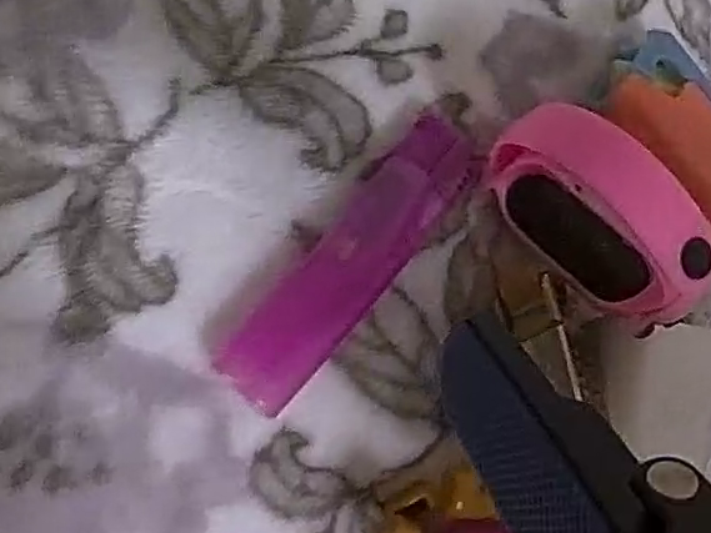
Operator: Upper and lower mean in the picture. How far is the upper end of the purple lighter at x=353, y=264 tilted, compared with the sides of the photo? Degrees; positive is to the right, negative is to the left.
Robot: 39
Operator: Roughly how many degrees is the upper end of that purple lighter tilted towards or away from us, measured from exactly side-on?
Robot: away by 16°
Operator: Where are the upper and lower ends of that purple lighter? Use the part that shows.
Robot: x=457, y=126 and x=242, y=396
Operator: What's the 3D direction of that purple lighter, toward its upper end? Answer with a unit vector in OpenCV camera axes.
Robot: x=0.60, y=-0.75, z=0.27
